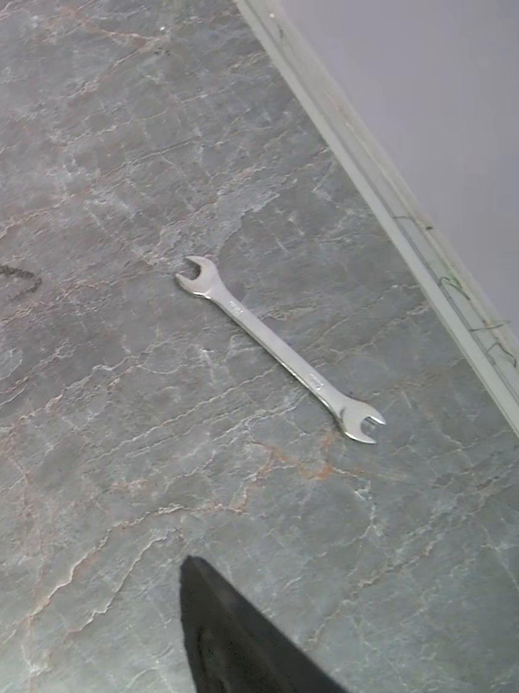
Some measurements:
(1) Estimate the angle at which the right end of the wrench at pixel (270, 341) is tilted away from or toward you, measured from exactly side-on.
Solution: 4 deg away
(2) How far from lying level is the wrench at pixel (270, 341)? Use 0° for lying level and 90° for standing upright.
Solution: 0 deg
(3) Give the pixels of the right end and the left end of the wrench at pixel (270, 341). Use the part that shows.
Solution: (377, 440) and (184, 261)
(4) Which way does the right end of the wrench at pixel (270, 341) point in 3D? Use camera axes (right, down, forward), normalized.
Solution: (0.69, 0.72, 0.06)
